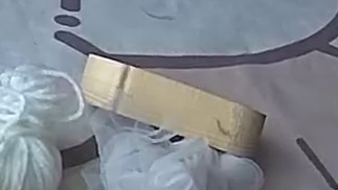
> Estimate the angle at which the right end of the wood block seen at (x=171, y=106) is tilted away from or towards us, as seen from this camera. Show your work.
Ends: right (x=261, y=139); left (x=80, y=75)
Axis, left to right (right, down, forward): [0.95, 0.31, 0.04]
Result: 2 degrees away.
